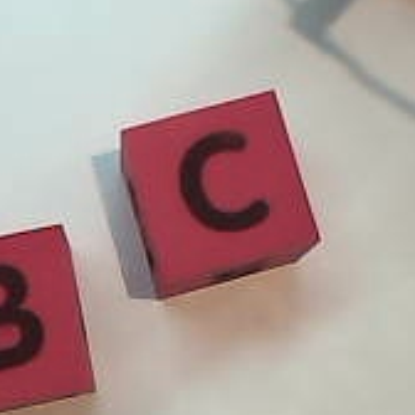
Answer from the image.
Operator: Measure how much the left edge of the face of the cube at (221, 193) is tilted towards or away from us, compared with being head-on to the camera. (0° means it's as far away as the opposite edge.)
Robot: 5° towards
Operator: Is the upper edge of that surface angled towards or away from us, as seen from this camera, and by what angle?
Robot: 11° away
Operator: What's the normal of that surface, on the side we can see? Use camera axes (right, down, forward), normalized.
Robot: [0.07, -0.18, -0.98]
